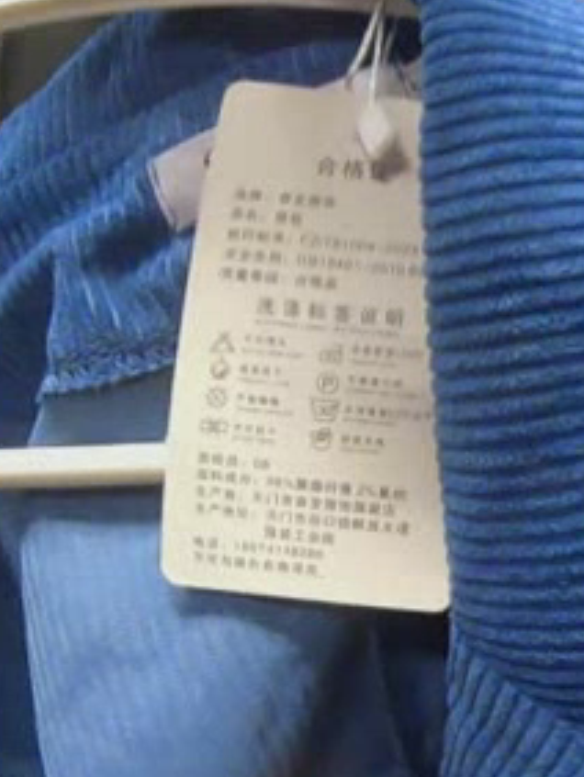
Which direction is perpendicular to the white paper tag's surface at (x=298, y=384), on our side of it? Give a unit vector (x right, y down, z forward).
(-0.19, -0.02, -0.98)

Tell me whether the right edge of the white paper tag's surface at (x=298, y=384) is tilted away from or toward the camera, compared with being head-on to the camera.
toward

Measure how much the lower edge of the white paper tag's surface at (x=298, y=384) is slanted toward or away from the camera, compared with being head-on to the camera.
toward by 2°

